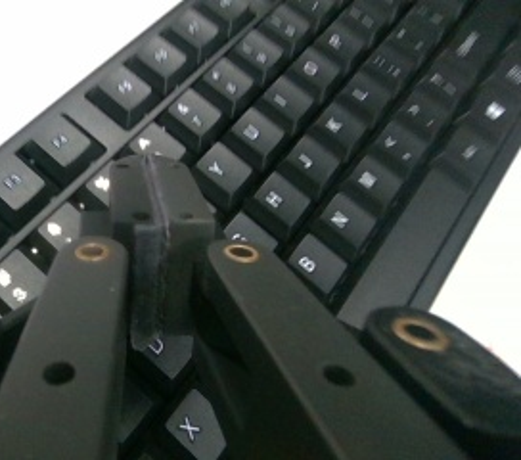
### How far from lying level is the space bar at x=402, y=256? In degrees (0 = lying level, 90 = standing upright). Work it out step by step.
Ends: upper x=456, y=177; lower x=353, y=327
Axis, lower to upper (right, down, forward): x=0.54, y=-0.65, z=0.53
Up: x=0.40, y=-0.39, z=-0.83
Result: 2 degrees

